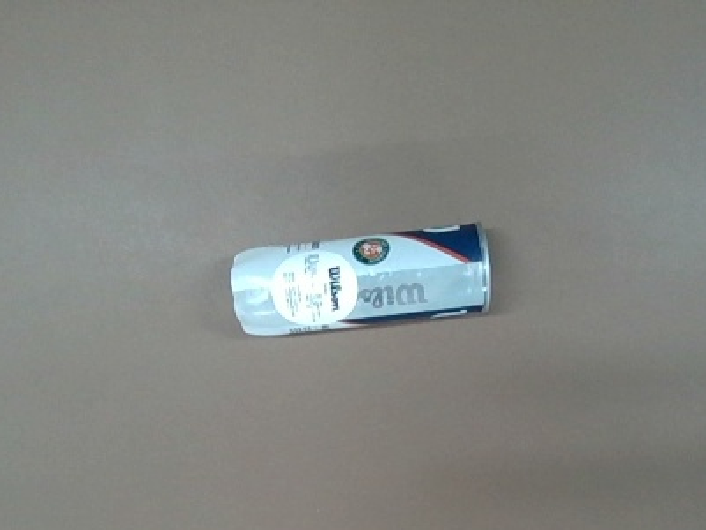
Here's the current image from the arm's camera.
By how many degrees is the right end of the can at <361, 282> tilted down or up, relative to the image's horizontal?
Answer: up by 7°
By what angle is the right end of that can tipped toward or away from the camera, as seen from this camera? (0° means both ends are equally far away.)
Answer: away by 4°
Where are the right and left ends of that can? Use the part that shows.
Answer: <491, 267> and <231, 297>
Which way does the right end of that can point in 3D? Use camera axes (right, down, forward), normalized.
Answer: x=0.99, y=-0.12, z=0.05
